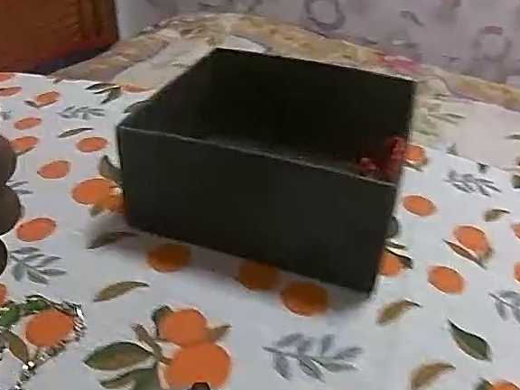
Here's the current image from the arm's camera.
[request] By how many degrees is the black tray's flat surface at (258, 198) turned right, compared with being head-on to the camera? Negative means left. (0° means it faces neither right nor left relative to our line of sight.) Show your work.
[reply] Normal (right, down, forward): (-0.32, 0.51, -0.80)
Result: -22
